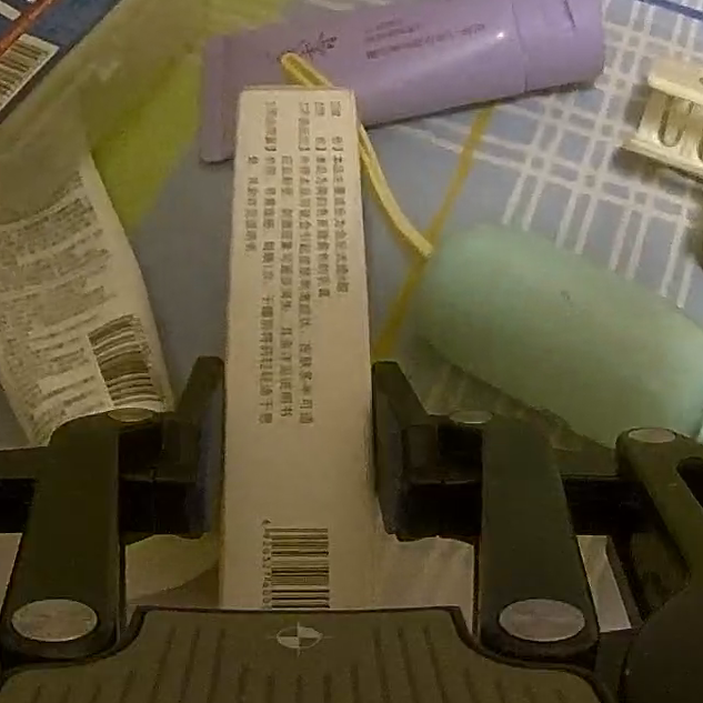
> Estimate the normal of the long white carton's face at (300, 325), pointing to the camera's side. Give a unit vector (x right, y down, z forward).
x=0.04, y=-0.43, z=-0.90
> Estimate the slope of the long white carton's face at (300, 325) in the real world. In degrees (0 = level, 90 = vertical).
8 deg
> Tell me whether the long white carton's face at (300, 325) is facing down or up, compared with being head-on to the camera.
up
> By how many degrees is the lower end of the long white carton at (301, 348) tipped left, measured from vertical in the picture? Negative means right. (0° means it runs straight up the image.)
-2
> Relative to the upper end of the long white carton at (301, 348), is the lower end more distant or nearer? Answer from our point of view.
nearer
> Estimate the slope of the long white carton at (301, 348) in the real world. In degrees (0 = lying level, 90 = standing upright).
5 deg
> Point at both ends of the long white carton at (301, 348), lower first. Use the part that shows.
(310, 610) and (292, 85)
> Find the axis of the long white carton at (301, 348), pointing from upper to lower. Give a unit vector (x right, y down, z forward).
x=0.06, y=0.90, z=-0.42
